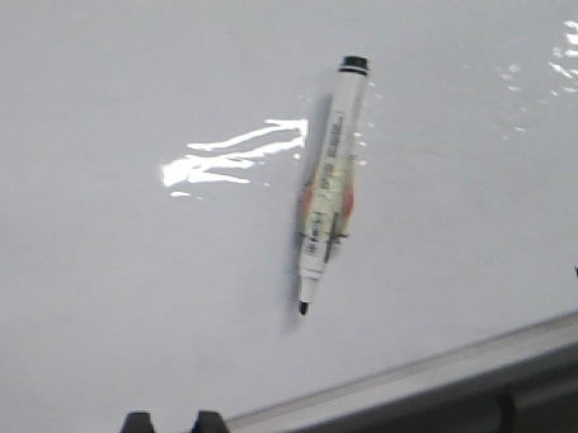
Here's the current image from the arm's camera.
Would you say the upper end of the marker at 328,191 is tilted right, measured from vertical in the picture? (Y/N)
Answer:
Y
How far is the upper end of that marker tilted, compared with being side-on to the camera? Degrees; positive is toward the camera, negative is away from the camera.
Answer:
-7
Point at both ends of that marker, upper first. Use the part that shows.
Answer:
356,57 and 303,314
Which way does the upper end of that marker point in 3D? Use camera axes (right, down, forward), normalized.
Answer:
[0.18, -0.98, 0.07]
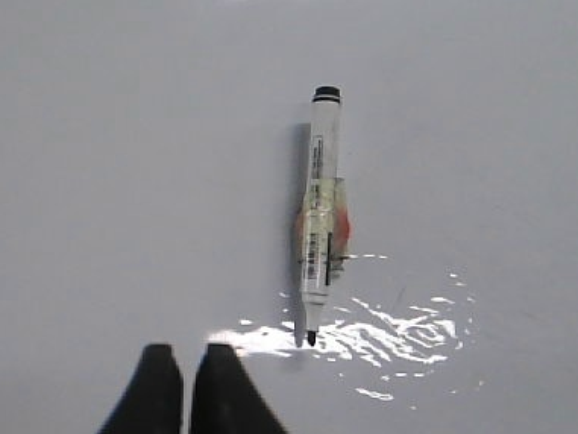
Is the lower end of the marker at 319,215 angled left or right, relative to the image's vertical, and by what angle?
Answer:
4 degrees left
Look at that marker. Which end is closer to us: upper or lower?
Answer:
lower
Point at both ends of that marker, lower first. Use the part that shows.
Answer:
310,345 and 328,86
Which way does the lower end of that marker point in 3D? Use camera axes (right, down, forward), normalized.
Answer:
[-0.08, 0.98, -0.17]
